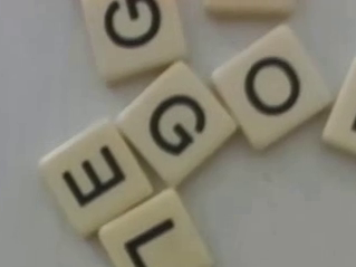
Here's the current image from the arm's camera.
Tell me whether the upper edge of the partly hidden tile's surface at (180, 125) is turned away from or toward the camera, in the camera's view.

Away.

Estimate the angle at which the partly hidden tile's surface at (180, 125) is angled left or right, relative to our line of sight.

Left by 2°.

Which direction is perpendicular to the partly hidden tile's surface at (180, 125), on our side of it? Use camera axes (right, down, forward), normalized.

[-0.04, -0.20, -0.98]

